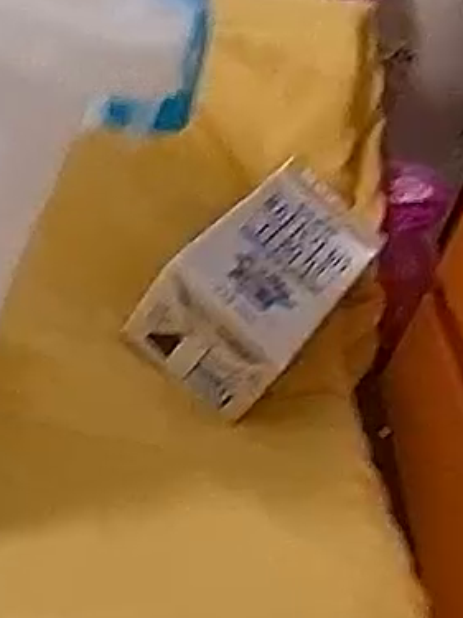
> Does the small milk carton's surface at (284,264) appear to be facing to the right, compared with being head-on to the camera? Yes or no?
Yes.
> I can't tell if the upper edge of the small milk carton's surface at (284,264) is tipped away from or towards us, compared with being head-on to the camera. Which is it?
Away.
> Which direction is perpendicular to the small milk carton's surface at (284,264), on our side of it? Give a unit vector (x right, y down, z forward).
[0.49, -0.64, -0.59]
